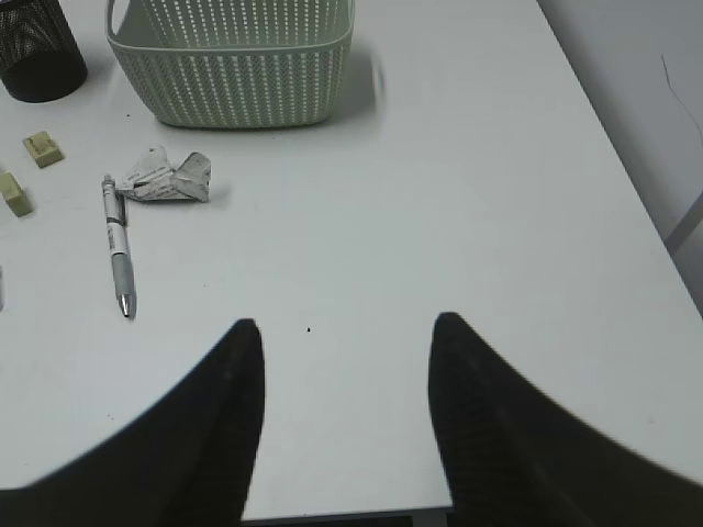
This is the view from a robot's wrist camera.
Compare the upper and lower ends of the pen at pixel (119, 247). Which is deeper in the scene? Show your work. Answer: Ends: lower (128, 318); upper (109, 175)
Axis, upper to lower (right, down, forward): x=0.35, y=0.74, z=-0.57
Result: the upper end
